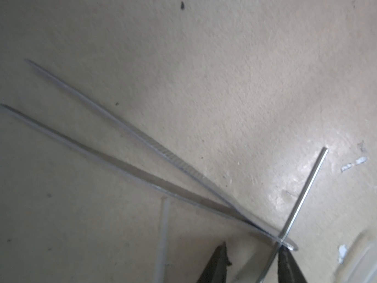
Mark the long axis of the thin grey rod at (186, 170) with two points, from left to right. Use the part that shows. (29, 55) and (297, 249)
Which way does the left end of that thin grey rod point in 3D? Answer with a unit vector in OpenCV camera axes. (-0.80, -0.59, 0.11)
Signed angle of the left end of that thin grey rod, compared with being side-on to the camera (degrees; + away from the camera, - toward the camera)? 3
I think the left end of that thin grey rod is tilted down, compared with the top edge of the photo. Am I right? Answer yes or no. No.
